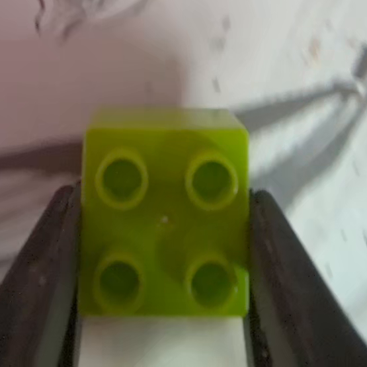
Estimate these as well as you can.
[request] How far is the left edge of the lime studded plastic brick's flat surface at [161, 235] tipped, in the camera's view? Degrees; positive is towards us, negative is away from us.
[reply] 1
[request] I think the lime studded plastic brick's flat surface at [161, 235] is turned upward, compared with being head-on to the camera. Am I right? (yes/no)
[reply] no
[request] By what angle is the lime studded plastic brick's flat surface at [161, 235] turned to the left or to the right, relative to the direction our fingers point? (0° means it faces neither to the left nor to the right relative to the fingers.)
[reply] right by 2 degrees
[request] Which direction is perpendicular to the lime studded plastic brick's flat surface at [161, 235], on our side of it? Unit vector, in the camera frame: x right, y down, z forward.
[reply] (0.06, 0.31, -0.95)
